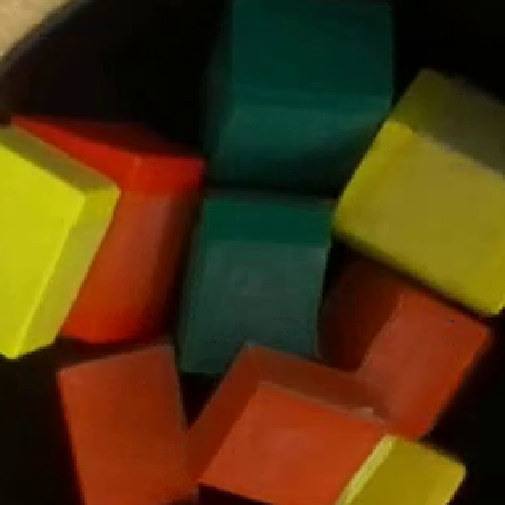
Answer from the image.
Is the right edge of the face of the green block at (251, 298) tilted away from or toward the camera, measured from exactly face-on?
away
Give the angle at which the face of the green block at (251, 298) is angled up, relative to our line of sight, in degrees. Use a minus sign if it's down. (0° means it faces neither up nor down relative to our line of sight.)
-26
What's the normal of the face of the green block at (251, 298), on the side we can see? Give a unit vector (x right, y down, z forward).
[0.22, 0.39, -0.89]
